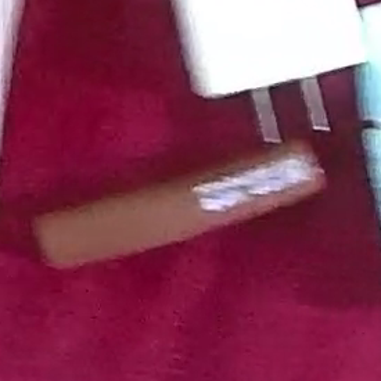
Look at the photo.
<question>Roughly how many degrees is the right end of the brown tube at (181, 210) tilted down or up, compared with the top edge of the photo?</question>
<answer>up by 17°</answer>
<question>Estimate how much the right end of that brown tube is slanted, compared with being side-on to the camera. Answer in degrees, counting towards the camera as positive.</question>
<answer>5</answer>
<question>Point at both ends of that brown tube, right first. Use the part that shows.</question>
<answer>(319, 163) and (39, 247)</answer>
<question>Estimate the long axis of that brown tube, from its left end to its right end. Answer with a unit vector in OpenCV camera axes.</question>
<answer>[0.95, -0.32, -0.06]</answer>
